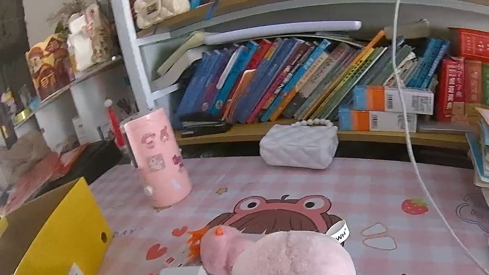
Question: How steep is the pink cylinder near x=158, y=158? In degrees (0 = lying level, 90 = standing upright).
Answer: 88 degrees

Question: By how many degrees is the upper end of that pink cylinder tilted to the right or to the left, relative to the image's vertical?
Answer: 19 degrees left

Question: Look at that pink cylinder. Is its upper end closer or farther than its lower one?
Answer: closer

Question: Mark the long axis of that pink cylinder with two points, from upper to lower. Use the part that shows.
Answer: x=143, y=112 and x=175, y=203

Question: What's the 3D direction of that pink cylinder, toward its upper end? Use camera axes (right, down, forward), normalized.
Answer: x=-0.21, y=-0.93, z=-0.29

